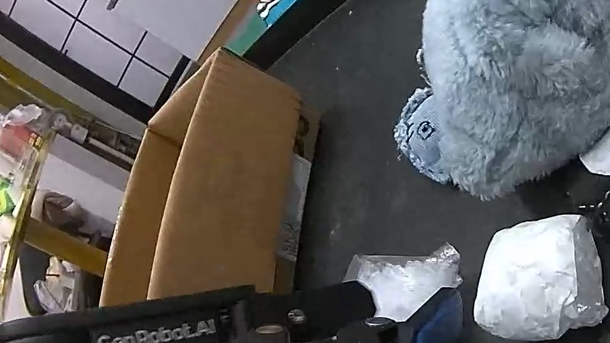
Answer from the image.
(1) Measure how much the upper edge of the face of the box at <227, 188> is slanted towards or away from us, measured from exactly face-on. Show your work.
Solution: Normal (right, down, forward): [0.48, -0.33, -0.81]
Result: away from us by 19°
